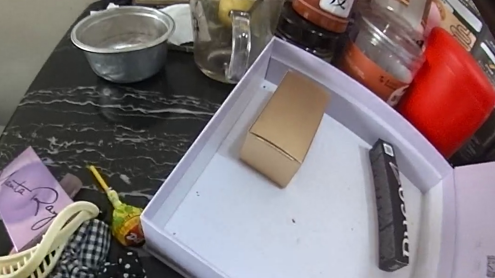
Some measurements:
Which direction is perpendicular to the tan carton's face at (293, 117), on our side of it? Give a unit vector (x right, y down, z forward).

[0.22, -0.62, -0.75]

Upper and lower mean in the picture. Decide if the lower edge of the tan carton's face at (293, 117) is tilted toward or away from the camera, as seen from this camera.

Toward.

